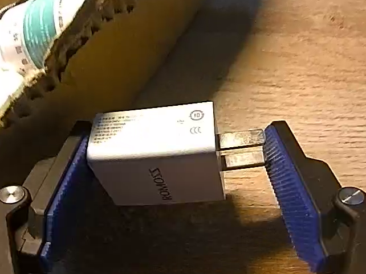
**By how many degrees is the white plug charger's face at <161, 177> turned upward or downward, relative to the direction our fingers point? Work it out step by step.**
Normal (right, down, forward): (0.00, 0.77, -0.63)
Fingers: (-0.01, -0.52, 0.85)
Result: Down by 19 degrees

